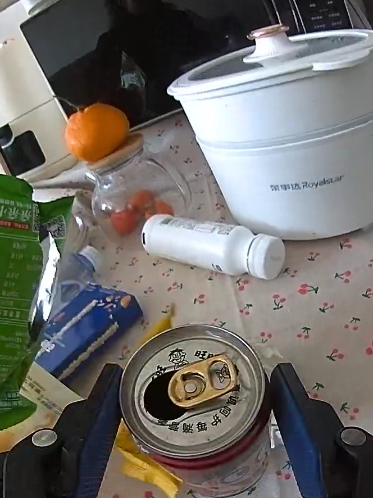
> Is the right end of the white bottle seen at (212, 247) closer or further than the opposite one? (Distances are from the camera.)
closer
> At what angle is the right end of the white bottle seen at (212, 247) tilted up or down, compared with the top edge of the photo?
13 degrees down
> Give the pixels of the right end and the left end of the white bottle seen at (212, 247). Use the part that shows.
(284, 263) and (141, 231)
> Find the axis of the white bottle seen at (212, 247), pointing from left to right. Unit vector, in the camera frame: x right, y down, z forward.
x=0.73, y=0.18, z=-0.66
